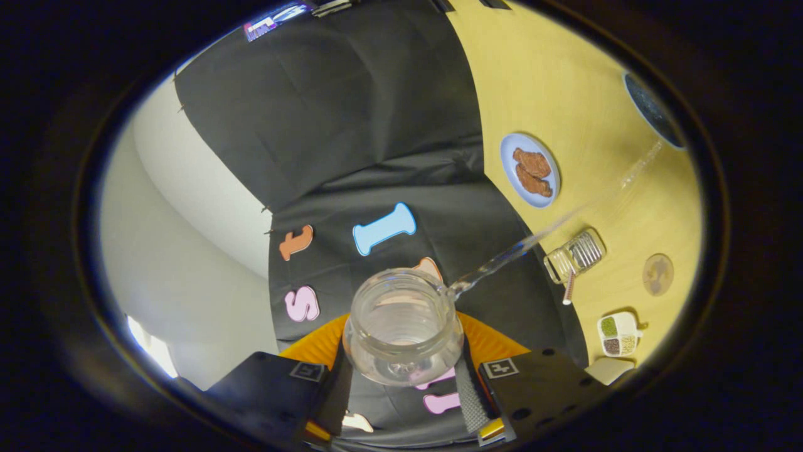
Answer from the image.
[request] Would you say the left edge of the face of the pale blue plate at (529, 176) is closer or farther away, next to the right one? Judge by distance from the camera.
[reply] Farther away
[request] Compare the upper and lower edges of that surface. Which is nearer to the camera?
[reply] Upper
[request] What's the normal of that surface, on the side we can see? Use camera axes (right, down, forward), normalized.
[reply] x=-0.93, y=0.35, z=0.10
